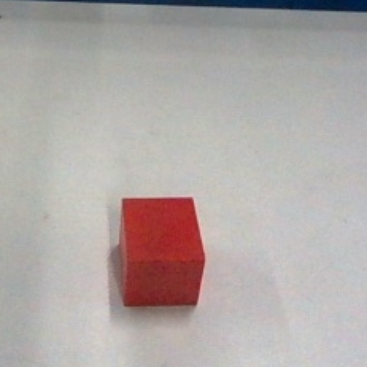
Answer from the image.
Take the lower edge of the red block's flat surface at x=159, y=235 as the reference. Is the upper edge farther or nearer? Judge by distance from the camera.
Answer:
Farther
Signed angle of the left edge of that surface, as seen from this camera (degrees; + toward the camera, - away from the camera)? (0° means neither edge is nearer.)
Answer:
4
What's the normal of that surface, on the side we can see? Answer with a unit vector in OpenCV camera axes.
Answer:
x=0.07, y=-0.71, z=-0.70
